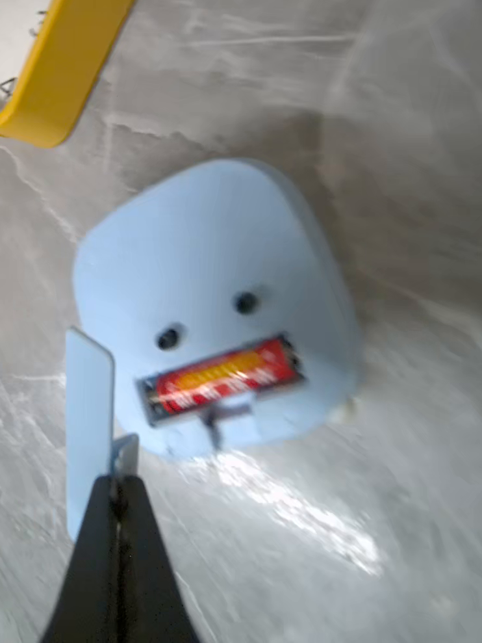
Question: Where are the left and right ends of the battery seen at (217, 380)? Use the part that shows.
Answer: (143, 405) and (294, 353)

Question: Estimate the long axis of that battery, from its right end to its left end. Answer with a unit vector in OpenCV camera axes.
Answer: (-0.89, 0.36, 0.28)

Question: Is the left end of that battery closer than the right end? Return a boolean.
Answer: false

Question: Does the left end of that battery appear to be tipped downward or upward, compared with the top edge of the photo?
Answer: downward

